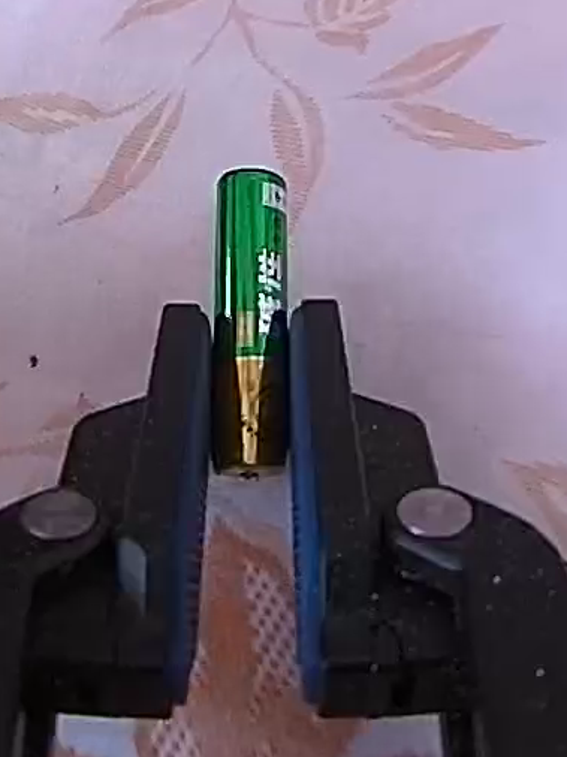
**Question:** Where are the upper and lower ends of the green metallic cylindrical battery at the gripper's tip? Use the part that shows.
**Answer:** (253, 169) and (250, 473)

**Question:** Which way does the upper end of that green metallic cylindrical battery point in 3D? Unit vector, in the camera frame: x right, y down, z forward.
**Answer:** (-0.01, -0.92, 0.40)

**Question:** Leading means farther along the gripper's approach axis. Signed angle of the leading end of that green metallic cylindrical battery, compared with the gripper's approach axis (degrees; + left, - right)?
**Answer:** -1

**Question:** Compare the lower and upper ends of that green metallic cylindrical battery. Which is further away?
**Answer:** Upper

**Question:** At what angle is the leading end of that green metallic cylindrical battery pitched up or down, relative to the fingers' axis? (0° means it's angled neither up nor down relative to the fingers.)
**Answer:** 35° up

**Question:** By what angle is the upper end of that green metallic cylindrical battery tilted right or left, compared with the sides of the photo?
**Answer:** 1° right

